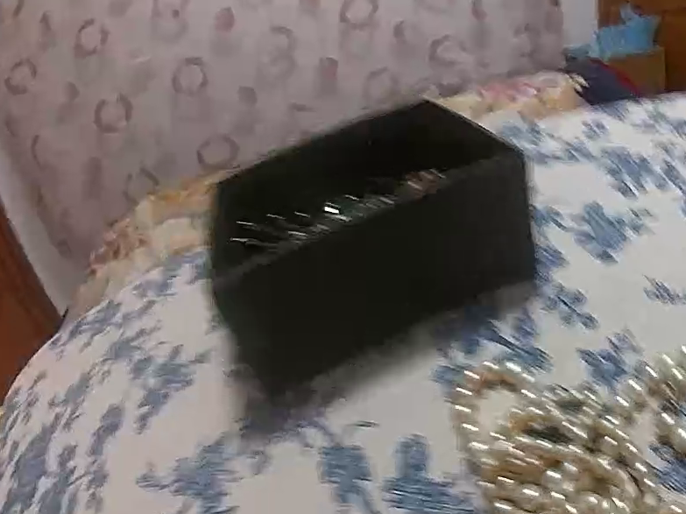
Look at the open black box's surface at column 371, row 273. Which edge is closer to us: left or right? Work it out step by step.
Normal (right, down, forward): [0.22, 0.43, -0.87]
Result: left
